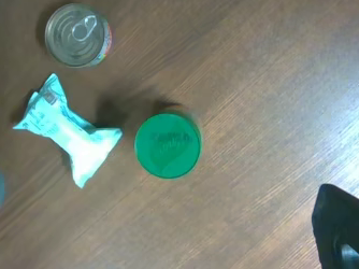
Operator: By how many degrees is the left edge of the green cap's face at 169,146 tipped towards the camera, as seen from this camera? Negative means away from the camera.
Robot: -6
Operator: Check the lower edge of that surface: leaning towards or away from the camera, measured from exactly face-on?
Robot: away
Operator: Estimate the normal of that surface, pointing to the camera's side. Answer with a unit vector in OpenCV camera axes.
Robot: [-0.08, 0.17, -0.98]
